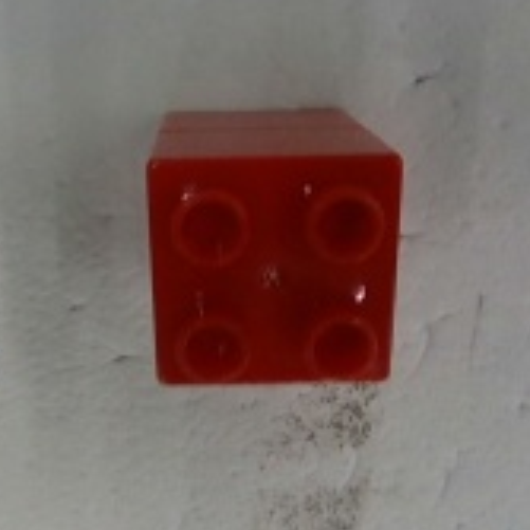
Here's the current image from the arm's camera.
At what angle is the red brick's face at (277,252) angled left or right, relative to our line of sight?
right by 5°
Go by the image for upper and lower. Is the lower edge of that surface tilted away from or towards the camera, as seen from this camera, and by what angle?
away from the camera by 10°
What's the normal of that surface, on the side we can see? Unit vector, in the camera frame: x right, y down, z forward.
[0.06, 0.20, -0.98]
